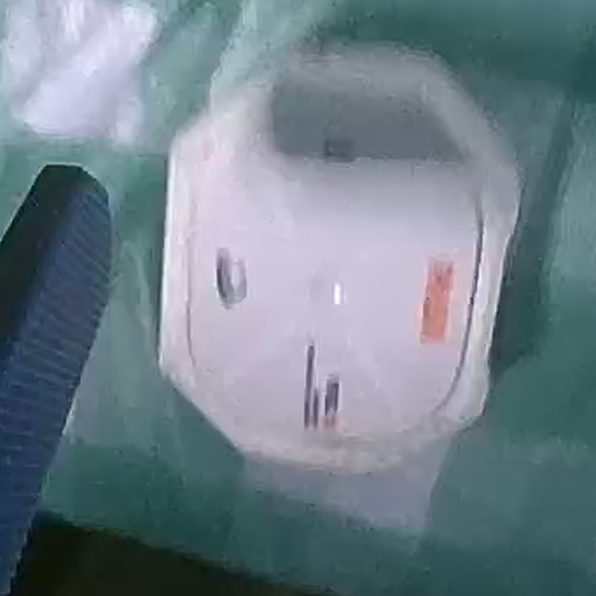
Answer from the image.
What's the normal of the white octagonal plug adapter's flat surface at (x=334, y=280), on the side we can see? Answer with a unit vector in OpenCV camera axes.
(-0.13, 0.40, -0.90)
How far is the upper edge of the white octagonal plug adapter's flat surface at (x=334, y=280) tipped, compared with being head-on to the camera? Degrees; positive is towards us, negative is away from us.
23
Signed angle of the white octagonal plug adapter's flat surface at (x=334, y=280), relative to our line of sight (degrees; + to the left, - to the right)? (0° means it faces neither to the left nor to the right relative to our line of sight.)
6
